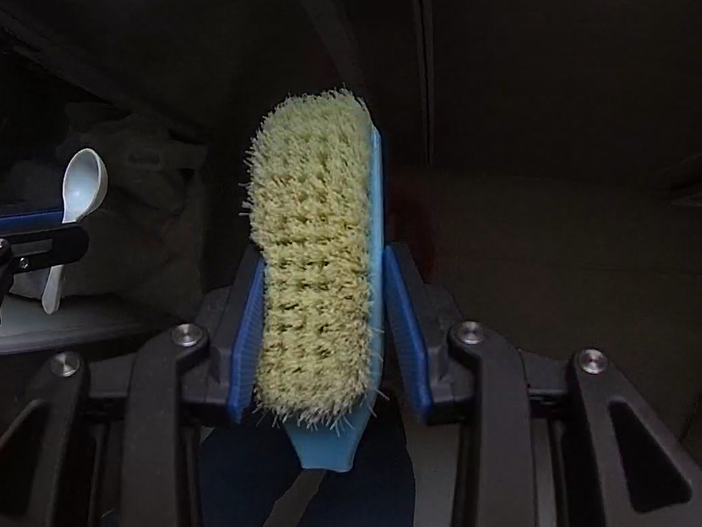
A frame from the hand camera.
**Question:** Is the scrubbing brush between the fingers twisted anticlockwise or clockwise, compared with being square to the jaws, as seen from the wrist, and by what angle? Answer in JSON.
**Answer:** {"direction": "anticlockwise", "degrees": 2}

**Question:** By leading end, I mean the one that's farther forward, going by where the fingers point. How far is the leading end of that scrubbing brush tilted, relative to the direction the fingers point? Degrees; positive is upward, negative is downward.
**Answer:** 58

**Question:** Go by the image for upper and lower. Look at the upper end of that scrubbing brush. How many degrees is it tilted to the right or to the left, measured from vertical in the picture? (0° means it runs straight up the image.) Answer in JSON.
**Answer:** {"direction": "left", "degrees": 1}

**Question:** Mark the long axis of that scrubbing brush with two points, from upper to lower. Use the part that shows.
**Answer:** (314,91) and (323,470)

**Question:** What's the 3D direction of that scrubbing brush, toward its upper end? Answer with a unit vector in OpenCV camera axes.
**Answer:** x=-0.04, y=-1.00, z=0.02

